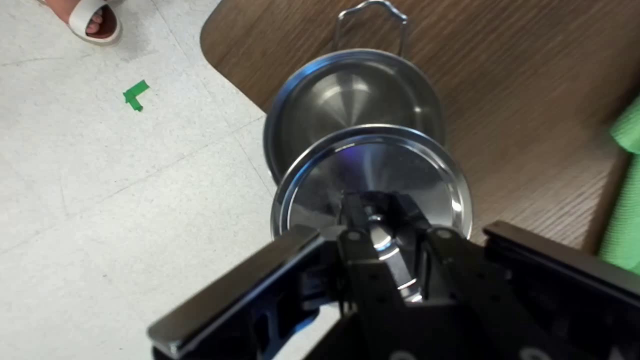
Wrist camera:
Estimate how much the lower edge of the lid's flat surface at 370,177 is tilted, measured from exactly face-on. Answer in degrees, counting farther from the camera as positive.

14

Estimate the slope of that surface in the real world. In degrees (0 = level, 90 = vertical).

7°

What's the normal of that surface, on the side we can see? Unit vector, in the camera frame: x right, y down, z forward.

[-0.03, 0.25, -0.97]

